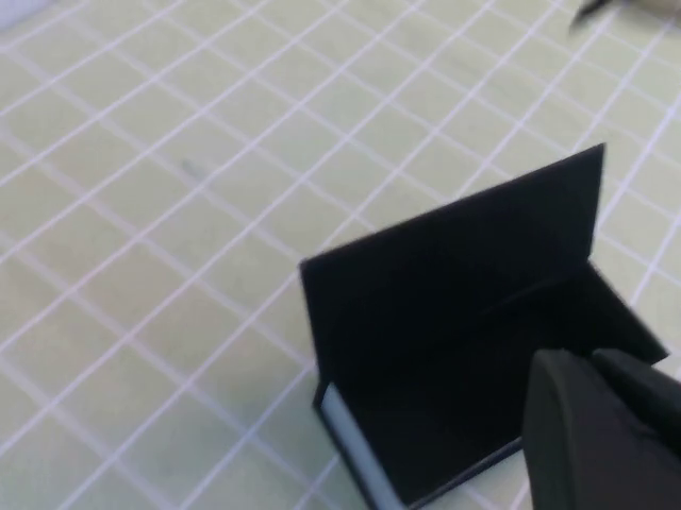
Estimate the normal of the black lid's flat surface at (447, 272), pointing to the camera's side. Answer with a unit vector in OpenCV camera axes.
[0.43, 0.51, -0.75]

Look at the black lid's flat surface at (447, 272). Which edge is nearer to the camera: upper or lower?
The upper edge.

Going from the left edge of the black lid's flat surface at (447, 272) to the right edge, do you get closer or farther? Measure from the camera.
Farther.

